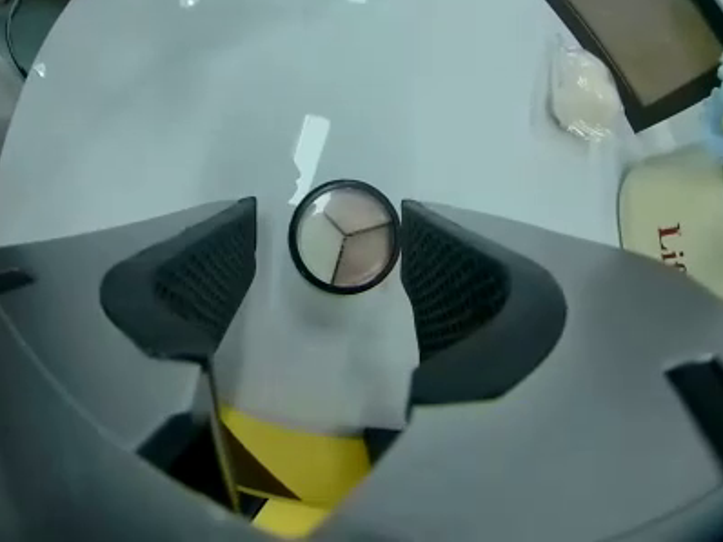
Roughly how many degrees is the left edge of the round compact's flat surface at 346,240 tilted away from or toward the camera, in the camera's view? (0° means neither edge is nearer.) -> 5° toward.
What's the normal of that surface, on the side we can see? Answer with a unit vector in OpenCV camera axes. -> [0.14, 0.20, -0.97]
